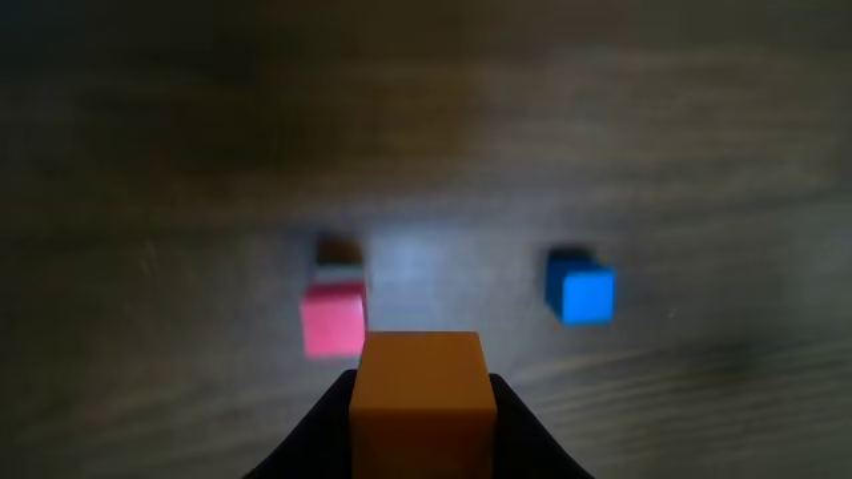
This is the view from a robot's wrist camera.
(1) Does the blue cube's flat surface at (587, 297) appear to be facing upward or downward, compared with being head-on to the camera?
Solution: Down
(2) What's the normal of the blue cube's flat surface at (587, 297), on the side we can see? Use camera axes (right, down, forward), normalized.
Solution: (0.05, 0.19, -0.98)
